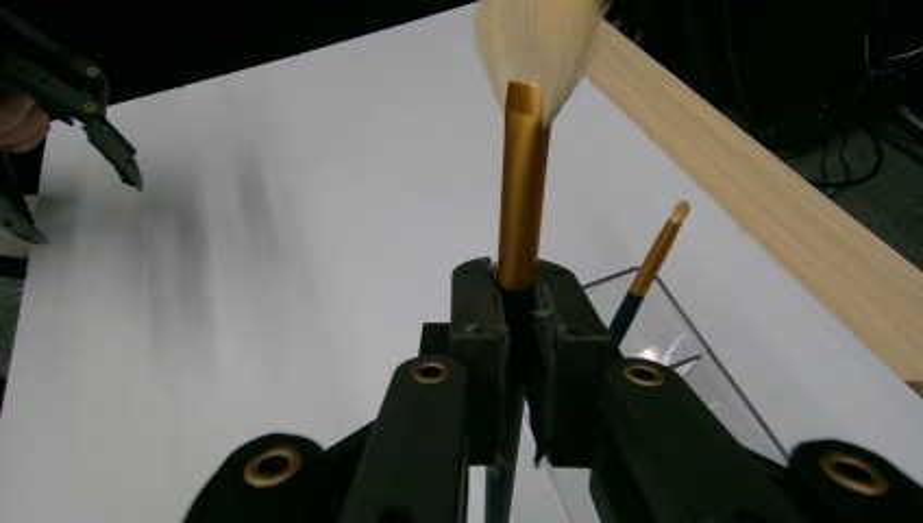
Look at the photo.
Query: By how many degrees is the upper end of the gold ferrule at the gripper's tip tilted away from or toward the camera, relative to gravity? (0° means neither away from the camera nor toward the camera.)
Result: 30 degrees away.
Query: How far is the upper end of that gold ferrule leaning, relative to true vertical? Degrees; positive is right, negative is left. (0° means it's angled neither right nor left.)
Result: 2
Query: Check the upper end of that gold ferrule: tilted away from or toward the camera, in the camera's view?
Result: Toward.
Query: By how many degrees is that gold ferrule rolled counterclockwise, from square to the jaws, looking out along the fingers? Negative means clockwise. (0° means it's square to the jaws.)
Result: 0
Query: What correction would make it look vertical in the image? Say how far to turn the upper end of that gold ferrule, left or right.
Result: Turn it 4 degrees left.
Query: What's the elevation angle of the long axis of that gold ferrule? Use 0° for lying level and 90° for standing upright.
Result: 60 degrees.
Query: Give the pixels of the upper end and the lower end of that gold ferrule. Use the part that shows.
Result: (530, 83) and (516, 289)
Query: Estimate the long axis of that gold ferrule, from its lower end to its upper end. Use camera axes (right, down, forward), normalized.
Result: x=0.01, y=-0.91, z=-0.42
